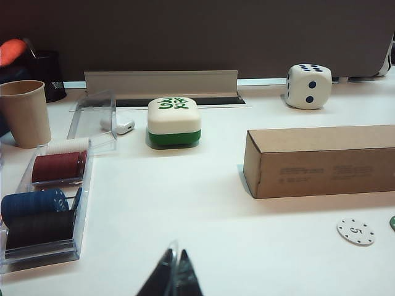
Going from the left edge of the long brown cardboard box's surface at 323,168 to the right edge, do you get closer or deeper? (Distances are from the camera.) Deeper
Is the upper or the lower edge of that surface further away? The lower edge
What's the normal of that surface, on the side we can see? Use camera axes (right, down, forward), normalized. [0.10, 0.46, -0.88]
